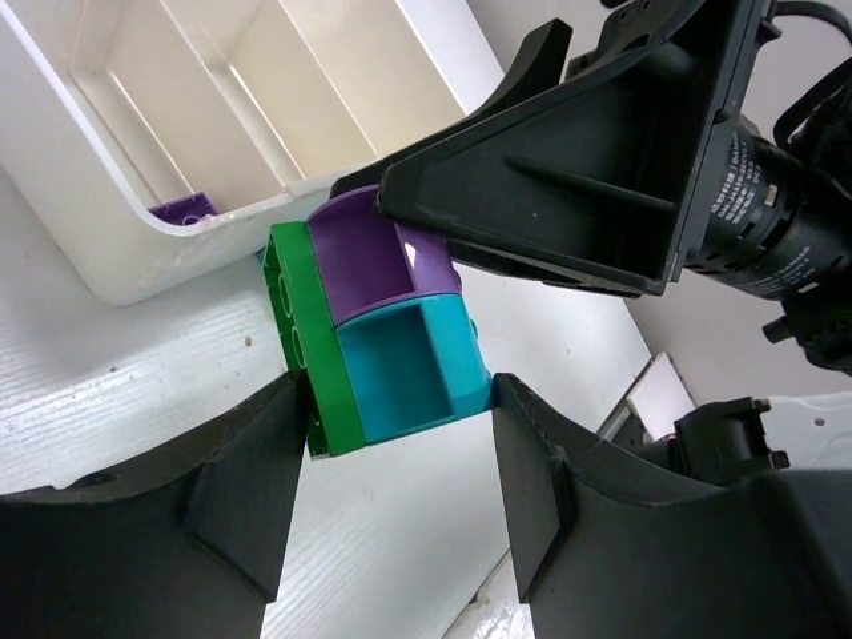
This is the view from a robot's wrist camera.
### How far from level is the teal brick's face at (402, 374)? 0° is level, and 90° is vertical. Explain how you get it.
Normal (right, down, forward): (-0.04, -0.03, -1.00)
Up: (0.69, -0.38, -0.62)
Result: 53 deg

